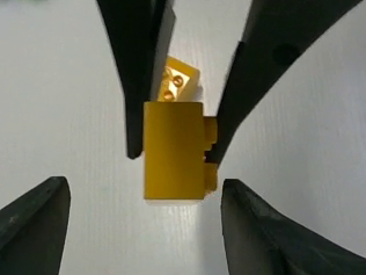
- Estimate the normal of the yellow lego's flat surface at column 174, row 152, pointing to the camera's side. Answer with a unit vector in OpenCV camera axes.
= [0.02, -0.17, -0.99]
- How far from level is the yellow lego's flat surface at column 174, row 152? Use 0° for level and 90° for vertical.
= 10°
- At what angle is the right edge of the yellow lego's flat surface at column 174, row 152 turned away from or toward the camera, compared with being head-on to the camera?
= 0°
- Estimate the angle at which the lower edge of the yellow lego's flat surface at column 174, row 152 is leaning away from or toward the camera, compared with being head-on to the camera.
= 8° toward
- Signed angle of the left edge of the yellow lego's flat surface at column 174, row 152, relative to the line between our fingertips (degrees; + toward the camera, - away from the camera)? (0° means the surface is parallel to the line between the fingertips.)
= -1
